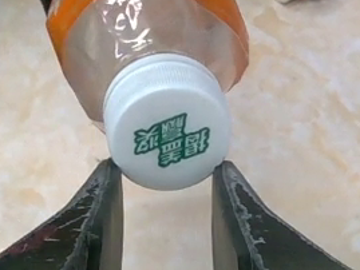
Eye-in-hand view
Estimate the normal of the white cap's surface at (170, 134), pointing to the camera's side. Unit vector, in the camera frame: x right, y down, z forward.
(0.09, 0.55, -0.83)
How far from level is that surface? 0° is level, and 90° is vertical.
70 degrees
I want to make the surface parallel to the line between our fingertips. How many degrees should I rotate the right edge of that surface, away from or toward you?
turn it 5 degrees toward me
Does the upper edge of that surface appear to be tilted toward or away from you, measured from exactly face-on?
toward
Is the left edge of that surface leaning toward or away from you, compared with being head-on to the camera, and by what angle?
5 degrees toward
